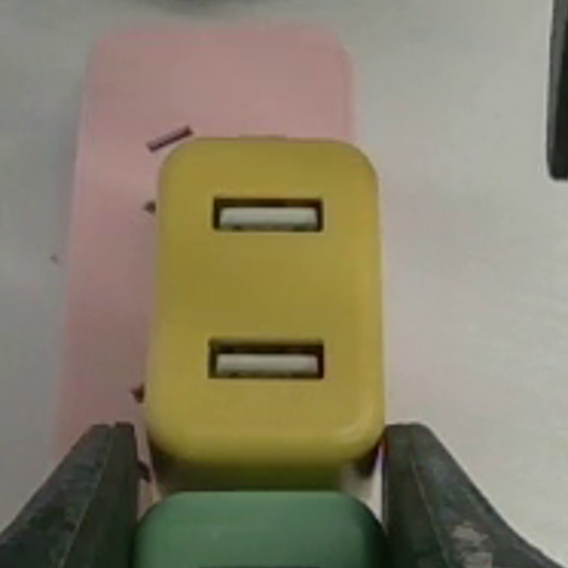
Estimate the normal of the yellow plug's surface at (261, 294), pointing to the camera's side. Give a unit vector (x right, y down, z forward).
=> (-0.01, -0.47, -0.88)
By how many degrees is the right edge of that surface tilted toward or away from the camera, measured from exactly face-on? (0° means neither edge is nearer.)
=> 1° toward.
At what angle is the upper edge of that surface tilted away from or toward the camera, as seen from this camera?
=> 27° away.
